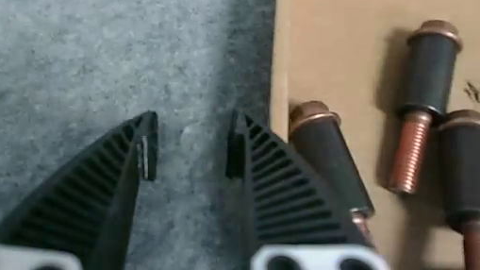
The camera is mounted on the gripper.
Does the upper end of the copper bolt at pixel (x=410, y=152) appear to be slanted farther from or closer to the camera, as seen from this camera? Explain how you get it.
Ends: upper (x=420, y=110); lower (x=399, y=194)
Axis, lower to upper (right, down, forward): x=0.39, y=-0.89, z=0.26
Result: farther from the camera

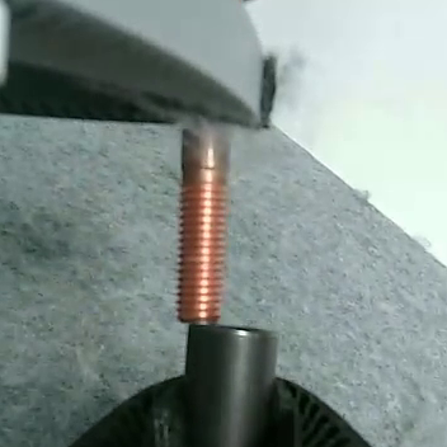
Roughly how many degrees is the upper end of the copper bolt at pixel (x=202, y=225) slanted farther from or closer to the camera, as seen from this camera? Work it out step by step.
Ends: upper (x=207, y=125); lower (x=198, y=322)
Axis, lower to upper (right, down, forward): x=0.05, y=-1.00, z=0.02
Result: 1 degree farther from the camera

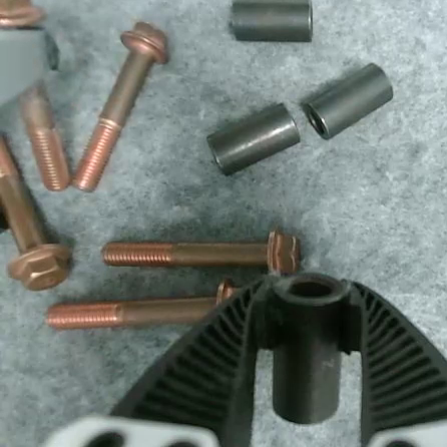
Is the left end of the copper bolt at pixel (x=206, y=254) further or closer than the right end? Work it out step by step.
Ends: left (x=102, y=257); right (x=299, y=252)
Axis, right to left (right, down, forward): x=-0.95, y=0.02, z=0.31
Result: further

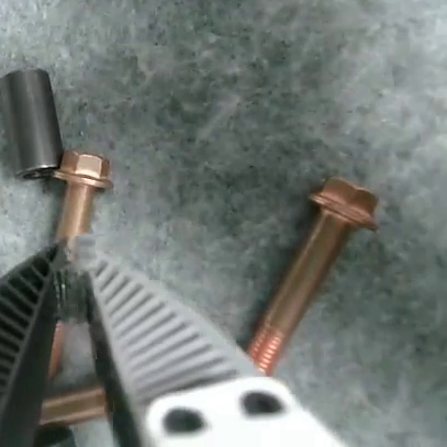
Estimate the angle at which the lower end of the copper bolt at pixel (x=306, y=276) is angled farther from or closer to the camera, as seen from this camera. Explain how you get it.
Ends: lower (x=253, y=365); upper (x=359, y=186)
Axis, upper to lower (right, down, forward): x=-0.47, y=0.88, z=0.10
Result: 7 degrees farther from the camera

